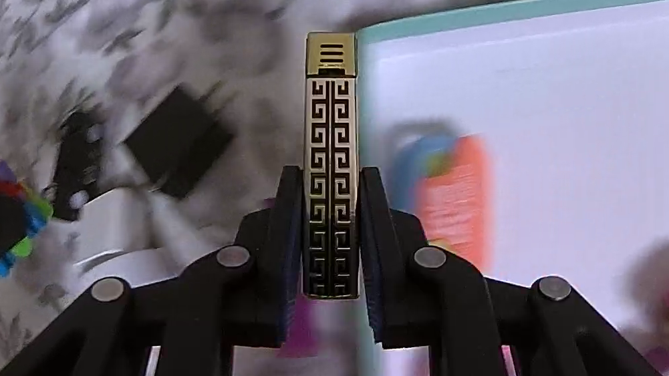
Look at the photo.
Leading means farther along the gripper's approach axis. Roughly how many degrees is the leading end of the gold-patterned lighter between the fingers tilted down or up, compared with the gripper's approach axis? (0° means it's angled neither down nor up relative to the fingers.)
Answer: Up by 54°.
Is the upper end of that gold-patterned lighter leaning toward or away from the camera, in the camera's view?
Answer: Away.
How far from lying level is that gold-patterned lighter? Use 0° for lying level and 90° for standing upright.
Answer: 3°.
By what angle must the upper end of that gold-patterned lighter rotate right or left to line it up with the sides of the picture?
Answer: Turn it left by 1°.
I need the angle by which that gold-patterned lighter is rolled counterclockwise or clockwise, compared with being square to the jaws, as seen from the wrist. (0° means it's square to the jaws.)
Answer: Clockwise by 2°.
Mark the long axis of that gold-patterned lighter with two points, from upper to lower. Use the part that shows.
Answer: (334, 33) and (329, 298)
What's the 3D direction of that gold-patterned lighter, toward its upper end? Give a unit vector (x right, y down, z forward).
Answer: [0.02, -1.00, 0.08]
